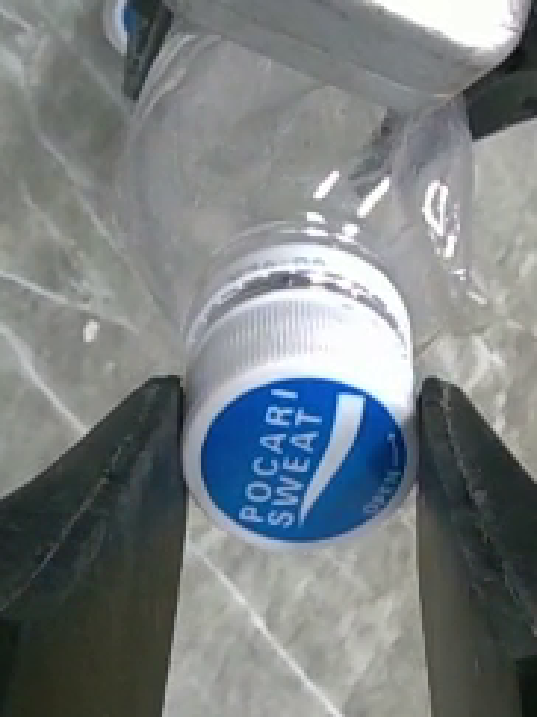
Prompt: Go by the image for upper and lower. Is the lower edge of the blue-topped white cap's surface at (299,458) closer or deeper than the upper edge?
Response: deeper

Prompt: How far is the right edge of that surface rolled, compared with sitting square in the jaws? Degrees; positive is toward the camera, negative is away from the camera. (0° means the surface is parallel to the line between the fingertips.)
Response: -5

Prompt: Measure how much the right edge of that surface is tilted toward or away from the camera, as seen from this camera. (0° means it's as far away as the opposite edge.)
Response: 4° away from the camera

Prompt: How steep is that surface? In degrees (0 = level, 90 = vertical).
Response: 20°

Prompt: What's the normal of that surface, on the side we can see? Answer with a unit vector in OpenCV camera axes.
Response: x=0.03, y=0.45, z=-0.89

